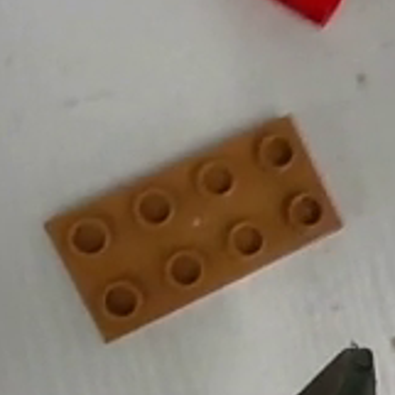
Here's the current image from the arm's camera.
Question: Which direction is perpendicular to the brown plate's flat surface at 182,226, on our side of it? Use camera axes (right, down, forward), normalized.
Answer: x=0.04, y=-0.15, z=-0.99

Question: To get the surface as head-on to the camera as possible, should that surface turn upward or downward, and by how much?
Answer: Turn it 7 degrees down

